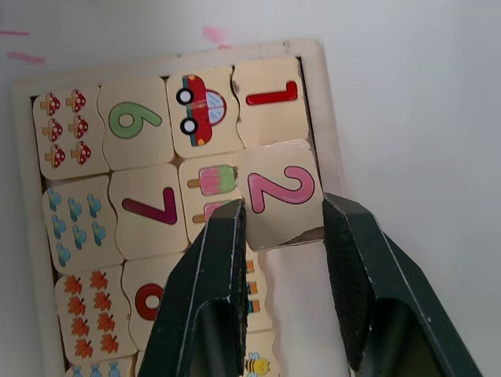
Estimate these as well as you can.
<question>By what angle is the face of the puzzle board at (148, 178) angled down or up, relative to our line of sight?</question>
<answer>4 deg up.</answer>
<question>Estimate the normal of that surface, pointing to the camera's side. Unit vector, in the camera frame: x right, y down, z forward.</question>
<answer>x=0.00, y=-0.03, z=-1.00</answer>
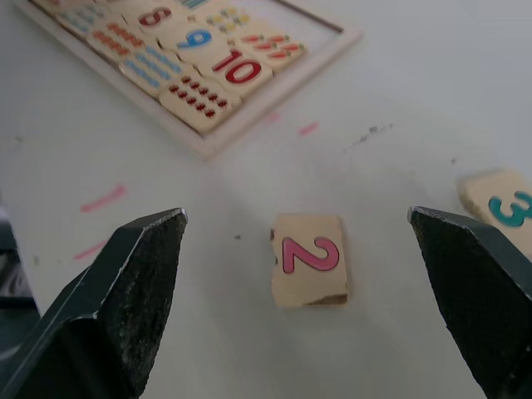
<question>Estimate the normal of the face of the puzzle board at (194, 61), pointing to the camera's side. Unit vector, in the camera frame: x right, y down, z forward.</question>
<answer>x=-0.03, y=-0.50, z=-0.87</answer>
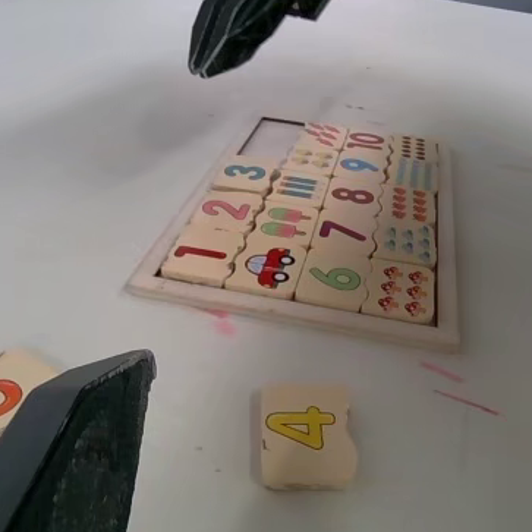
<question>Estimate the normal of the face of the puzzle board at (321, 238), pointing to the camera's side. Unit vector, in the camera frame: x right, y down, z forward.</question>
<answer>x=0.07, y=-0.81, z=-0.58</answer>
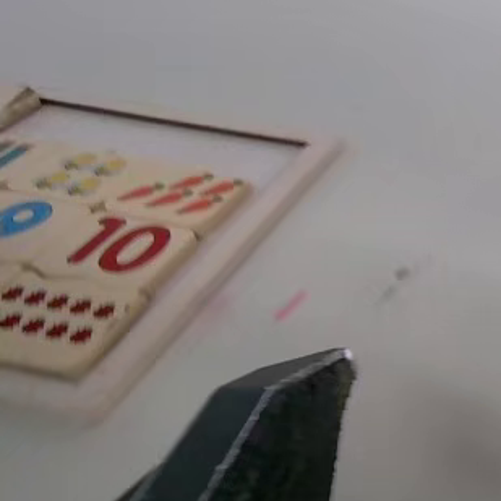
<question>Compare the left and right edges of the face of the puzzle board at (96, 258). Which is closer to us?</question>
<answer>Right.</answer>
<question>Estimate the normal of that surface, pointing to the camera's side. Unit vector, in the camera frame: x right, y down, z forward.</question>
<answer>x=-0.24, y=-0.78, z=-0.58</answer>
